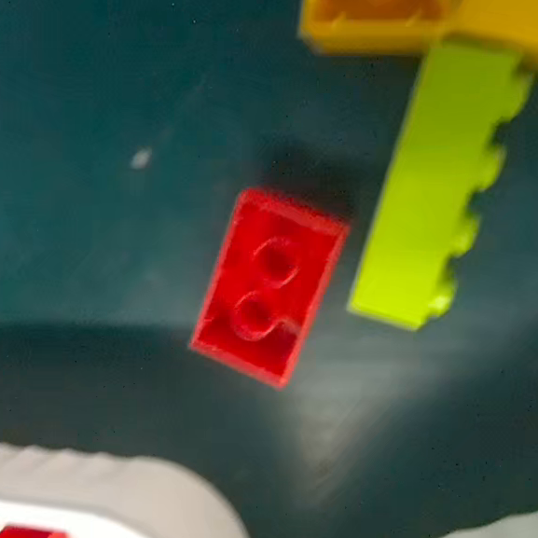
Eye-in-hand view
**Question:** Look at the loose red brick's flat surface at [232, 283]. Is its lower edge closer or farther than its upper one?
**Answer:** Farther.

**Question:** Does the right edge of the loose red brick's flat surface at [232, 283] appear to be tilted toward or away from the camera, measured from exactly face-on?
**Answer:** Toward.

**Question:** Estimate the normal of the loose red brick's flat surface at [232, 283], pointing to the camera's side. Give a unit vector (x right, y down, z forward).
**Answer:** (-0.16, 0.19, -0.97)

